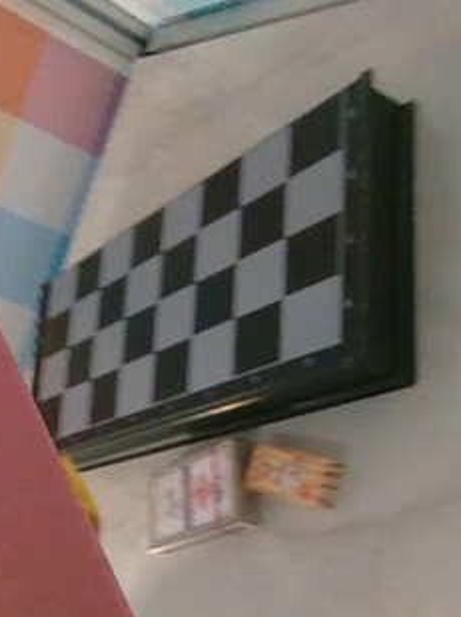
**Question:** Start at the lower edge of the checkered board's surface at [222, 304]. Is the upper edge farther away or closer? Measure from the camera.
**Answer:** farther away

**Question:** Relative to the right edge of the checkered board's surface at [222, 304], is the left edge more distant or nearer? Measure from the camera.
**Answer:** more distant

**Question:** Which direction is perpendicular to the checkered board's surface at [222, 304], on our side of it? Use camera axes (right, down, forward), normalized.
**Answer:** (-0.71, -0.32, -0.62)

